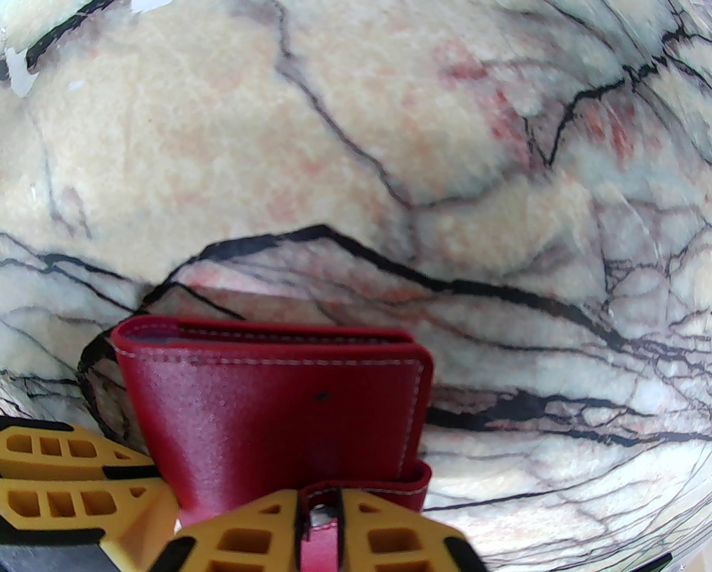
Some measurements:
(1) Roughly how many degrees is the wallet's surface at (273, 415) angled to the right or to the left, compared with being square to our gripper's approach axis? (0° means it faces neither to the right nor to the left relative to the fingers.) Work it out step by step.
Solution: Normal (right, down, forward): x=0.09, y=0.30, z=-0.95
Fingers: x=-0.08, y=-0.45, z=0.89
Result: 0 degrees.
